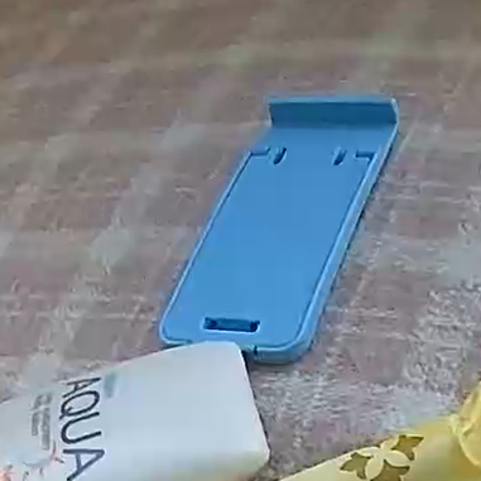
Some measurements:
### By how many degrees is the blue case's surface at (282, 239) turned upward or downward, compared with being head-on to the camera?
43 degrees up

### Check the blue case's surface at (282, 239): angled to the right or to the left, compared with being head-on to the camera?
left

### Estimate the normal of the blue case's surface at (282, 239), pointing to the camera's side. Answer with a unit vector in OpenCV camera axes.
[-0.30, -0.66, -0.69]

